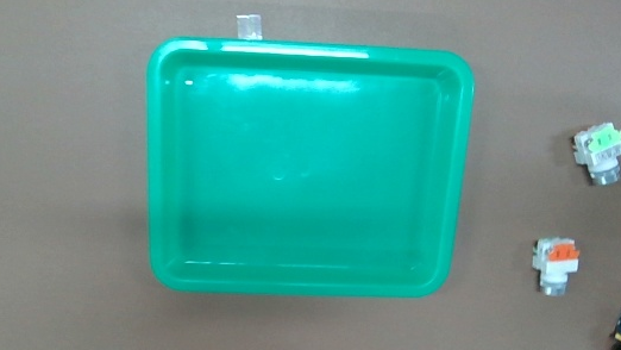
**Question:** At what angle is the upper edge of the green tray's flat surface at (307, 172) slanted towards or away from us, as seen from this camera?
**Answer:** towards us by 7°

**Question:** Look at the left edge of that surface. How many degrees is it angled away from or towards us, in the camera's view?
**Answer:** towards us by 7°

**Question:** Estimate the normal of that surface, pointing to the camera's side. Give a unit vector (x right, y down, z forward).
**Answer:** [0.12, 0.13, -0.98]

